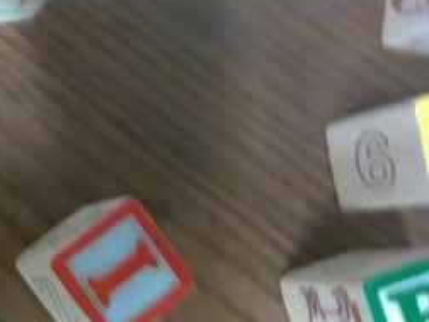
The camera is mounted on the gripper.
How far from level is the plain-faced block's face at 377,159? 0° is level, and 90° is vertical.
90 deg
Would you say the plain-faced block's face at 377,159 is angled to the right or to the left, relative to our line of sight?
left
